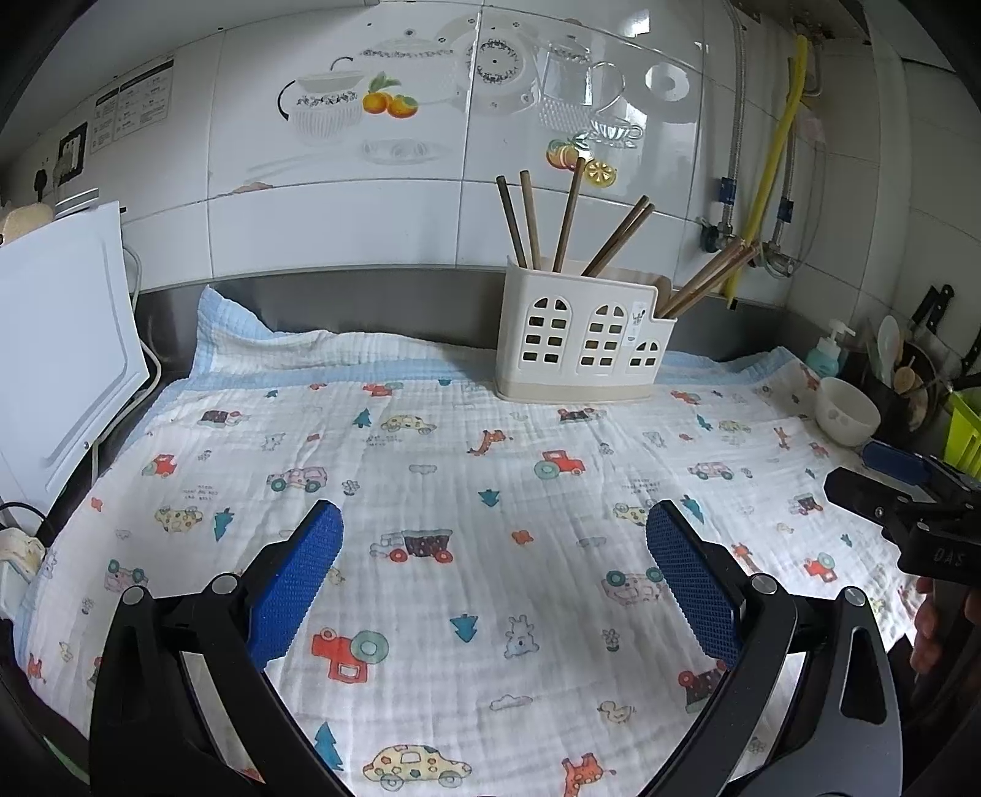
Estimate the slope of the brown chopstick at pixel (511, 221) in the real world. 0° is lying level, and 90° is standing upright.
61 degrees.
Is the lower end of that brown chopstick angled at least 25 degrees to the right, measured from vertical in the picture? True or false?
False.
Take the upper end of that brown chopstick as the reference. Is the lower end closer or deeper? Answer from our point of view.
Deeper.
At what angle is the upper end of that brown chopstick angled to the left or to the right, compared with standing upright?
19 degrees left.
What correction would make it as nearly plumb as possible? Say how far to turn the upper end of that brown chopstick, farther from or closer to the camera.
Turn it 23 degrees farther from the camera.
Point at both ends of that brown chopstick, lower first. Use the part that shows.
(523, 268) and (499, 175)
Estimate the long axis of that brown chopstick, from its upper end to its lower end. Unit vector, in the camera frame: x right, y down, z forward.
x=0.24, y=0.57, z=0.79
